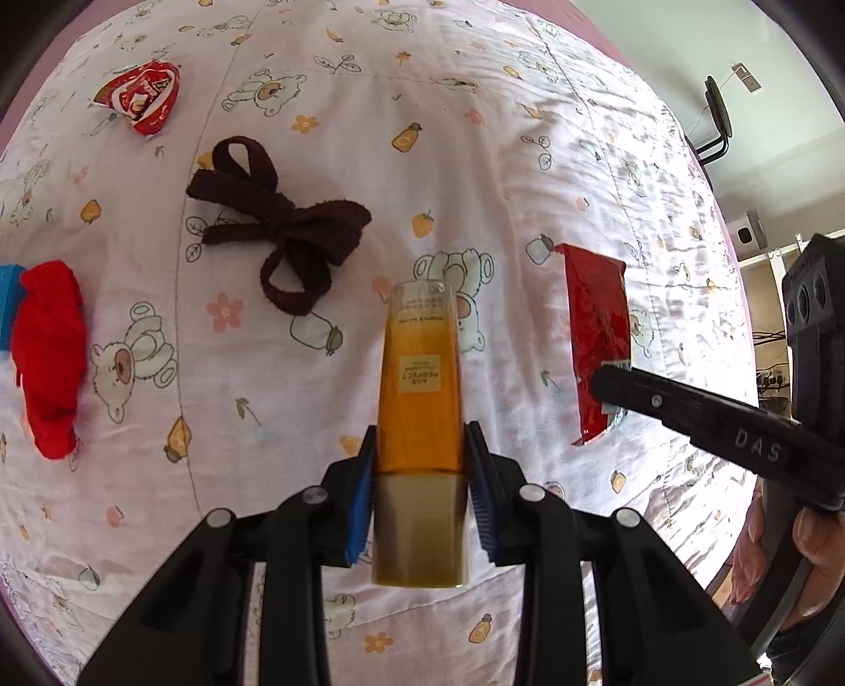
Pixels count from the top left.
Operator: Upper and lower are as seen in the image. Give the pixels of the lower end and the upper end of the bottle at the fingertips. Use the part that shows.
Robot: (421,587) and (420,280)
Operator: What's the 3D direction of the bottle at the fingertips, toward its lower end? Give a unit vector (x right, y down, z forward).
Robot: x=0.01, y=0.87, z=-0.49
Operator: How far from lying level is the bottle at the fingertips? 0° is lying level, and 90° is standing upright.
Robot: 20°
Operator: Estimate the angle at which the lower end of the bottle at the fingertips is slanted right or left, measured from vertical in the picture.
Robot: 0°
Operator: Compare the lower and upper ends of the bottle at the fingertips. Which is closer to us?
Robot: the lower end
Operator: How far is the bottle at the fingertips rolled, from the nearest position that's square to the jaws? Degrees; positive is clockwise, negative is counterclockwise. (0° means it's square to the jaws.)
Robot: 0
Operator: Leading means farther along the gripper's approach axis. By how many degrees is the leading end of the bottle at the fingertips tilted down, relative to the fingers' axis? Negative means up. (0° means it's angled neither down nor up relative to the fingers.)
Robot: -47
